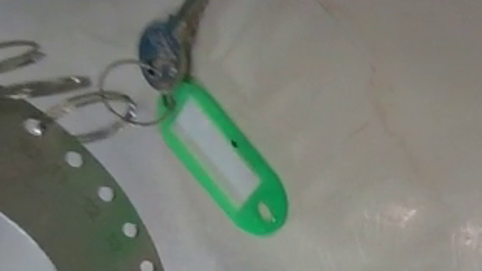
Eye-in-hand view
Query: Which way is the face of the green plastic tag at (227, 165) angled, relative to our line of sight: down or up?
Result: Down
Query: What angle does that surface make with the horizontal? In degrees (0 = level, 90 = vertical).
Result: 0°
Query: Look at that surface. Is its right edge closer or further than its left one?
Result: Closer
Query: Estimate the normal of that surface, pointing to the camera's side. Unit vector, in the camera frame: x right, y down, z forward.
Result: [-0.69, 0.23, -0.69]
